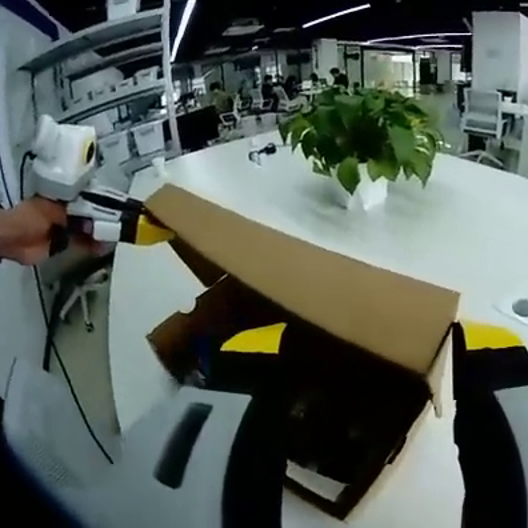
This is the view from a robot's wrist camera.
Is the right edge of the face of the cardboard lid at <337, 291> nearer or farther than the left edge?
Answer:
nearer
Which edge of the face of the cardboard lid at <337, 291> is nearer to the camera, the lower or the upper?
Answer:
lower
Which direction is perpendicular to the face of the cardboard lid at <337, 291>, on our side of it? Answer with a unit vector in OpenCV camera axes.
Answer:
[-0.43, -0.63, -0.65]
